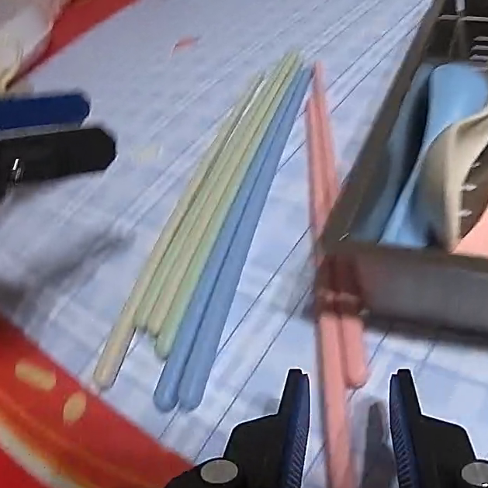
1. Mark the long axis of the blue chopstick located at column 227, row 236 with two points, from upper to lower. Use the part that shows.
column 309, row 68 and column 157, row 409
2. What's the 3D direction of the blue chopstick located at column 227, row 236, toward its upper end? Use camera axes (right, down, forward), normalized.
(0.31, -0.75, 0.59)
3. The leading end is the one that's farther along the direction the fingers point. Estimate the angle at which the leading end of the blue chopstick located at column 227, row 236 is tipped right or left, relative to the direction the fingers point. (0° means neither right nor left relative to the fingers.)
13 degrees right
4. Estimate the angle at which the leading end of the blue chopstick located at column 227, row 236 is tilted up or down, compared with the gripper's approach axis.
37 degrees up
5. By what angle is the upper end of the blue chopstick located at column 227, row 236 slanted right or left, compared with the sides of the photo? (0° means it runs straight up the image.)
24 degrees right
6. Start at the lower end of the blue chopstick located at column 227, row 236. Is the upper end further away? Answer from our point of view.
Yep
